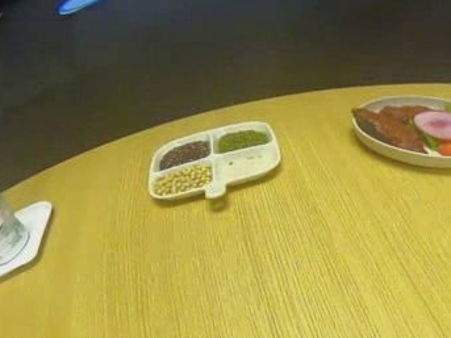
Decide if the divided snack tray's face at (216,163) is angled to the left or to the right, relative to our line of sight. To the left
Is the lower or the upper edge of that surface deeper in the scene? The upper edge
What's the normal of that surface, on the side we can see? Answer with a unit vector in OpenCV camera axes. x=-0.17, y=-0.81, z=-0.56
